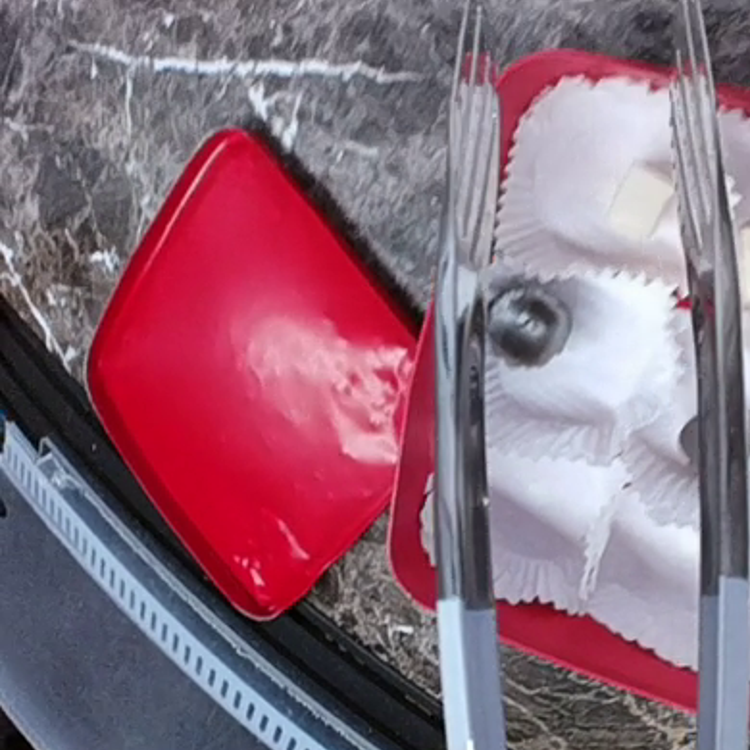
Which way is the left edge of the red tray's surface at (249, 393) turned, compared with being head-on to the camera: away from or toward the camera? Away
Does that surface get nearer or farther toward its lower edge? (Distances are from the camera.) Farther
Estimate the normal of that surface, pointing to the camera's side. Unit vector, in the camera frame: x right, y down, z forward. x=-0.54, y=0.16, z=-0.83
